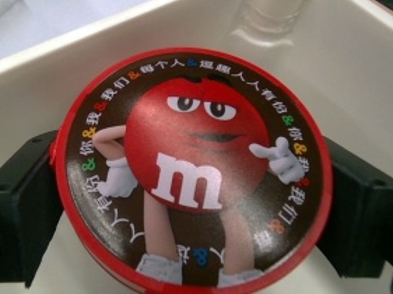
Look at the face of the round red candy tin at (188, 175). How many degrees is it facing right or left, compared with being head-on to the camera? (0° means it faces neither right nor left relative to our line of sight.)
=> 10° right
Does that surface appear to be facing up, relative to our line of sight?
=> Yes
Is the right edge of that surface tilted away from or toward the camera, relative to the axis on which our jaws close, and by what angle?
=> 2° away from the camera
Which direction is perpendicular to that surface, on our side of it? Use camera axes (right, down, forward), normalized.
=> x=0.18, y=-0.42, z=-0.89
